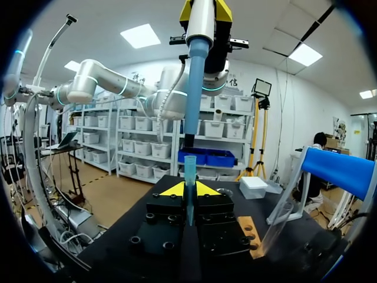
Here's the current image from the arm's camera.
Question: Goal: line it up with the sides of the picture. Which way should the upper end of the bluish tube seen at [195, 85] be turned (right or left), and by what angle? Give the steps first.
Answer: Ends: upper [200, 36]; lower [189, 134]
Result: Turn it 6° left

